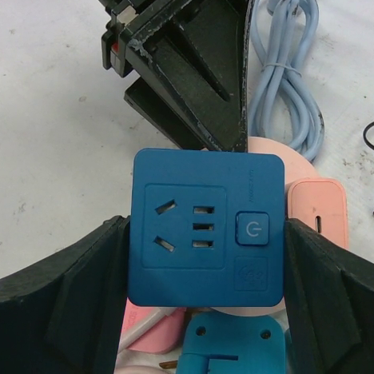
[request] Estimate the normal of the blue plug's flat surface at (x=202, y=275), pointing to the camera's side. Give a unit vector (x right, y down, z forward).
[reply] (0.03, -0.13, -0.99)
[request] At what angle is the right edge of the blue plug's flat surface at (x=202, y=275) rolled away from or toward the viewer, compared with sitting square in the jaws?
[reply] 6 deg away.
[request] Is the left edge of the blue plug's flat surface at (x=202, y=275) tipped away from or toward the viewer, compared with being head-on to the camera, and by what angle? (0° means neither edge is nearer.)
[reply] 5 deg toward.
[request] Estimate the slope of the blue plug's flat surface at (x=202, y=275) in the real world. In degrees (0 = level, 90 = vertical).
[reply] 22 deg.
